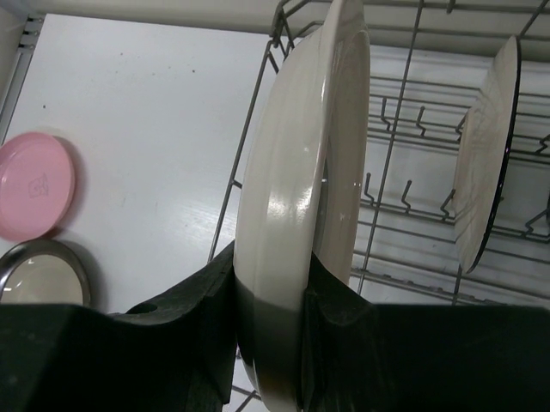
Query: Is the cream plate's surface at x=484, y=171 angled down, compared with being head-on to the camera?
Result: No
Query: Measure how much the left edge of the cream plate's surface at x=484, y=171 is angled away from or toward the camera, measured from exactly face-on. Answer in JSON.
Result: {"direction": "away", "degrees": 73}
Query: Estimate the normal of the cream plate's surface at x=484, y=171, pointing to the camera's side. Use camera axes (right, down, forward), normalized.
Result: (-0.96, -0.12, 0.25)
